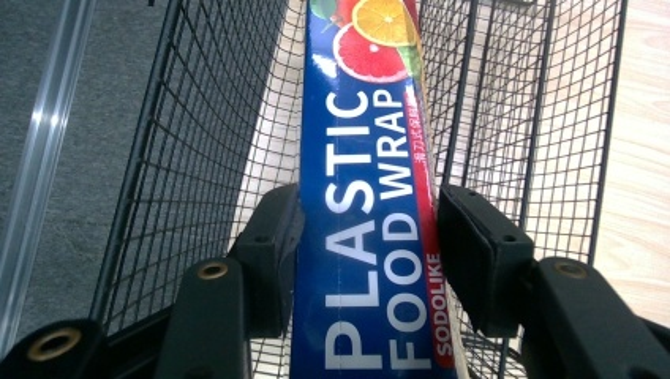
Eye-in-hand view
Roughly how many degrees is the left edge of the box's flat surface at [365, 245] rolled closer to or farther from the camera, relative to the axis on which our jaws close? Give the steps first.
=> Normal (right, down, forward): (-0.03, -0.41, -0.91)
Line between the fingertips: (1.00, 0.00, 0.00)
Result: farther from the camera by 2 degrees
